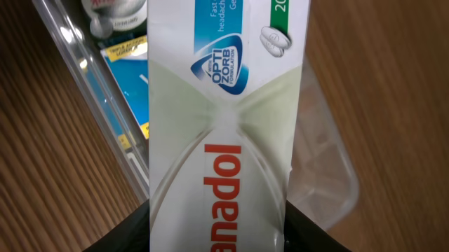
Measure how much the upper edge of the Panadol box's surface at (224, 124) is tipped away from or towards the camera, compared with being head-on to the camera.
5 degrees towards the camera.
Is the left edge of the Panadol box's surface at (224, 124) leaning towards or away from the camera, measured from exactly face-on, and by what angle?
0 degrees.
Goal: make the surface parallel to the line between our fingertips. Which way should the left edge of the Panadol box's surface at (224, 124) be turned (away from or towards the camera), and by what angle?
0 degrees.
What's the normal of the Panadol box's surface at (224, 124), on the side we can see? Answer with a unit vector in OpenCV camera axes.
x=0.00, y=0.10, z=-1.00
